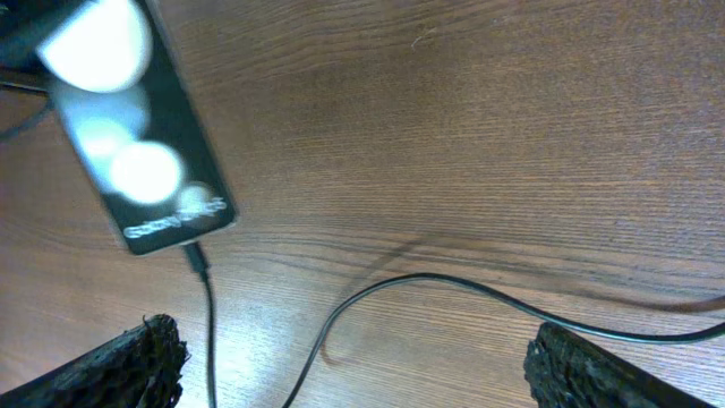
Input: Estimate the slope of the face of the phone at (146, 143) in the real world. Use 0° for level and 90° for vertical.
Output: 35°
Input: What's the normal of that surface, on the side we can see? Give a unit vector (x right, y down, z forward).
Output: x=0.09, y=0.24, z=-0.97
